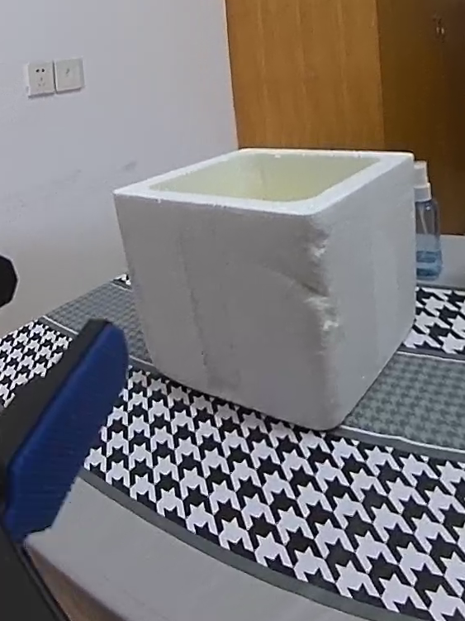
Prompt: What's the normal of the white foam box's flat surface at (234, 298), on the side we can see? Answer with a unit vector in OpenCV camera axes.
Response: x=-0.60, y=0.44, z=-0.67

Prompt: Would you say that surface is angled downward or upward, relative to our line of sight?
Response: downward

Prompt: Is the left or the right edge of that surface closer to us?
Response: the right edge

